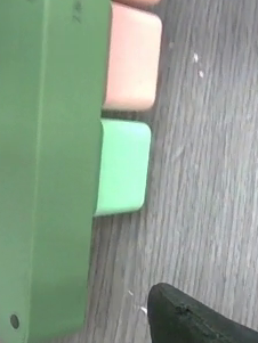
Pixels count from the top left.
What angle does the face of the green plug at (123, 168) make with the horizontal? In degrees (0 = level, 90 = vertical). 75 degrees.
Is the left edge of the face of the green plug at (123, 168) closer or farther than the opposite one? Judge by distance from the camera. Closer.
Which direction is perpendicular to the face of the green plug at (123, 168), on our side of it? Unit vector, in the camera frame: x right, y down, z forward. [0.87, 0.06, -0.49]
